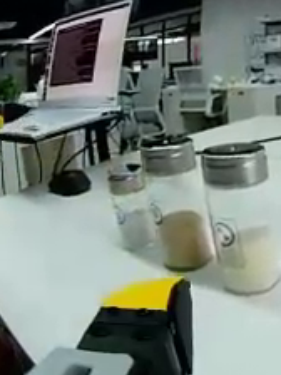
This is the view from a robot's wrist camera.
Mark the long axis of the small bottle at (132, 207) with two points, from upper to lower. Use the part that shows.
(122, 165) and (143, 248)

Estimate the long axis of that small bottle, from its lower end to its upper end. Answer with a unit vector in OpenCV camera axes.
[-0.20, -0.93, -0.30]

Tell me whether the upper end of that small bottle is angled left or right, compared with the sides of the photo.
Left

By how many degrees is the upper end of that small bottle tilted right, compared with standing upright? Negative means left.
-2

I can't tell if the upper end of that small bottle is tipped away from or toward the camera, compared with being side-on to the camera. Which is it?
Toward

